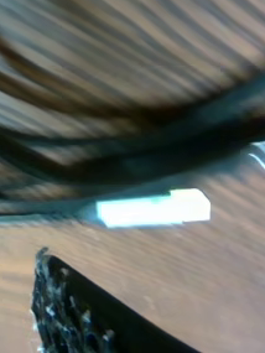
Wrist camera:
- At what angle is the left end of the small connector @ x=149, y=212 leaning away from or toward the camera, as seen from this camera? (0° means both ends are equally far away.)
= 5° toward
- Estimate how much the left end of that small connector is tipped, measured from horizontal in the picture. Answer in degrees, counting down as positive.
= 7
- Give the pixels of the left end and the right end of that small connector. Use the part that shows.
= x=95, y=218 and x=210, y=204
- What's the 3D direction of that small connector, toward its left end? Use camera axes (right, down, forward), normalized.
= [-0.98, 0.20, -0.08]
